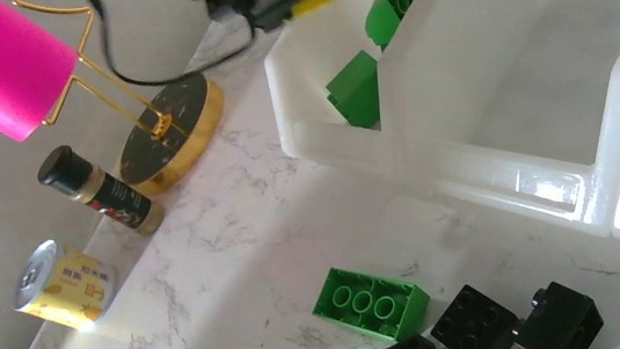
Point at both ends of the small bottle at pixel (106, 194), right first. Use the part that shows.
(159, 224) and (45, 160)

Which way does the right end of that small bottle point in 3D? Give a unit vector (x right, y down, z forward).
[0.61, 0.55, 0.57]

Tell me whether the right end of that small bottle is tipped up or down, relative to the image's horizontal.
Down.

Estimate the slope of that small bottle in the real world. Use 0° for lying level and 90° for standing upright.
88 deg.

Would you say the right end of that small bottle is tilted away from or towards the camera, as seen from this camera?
Away.

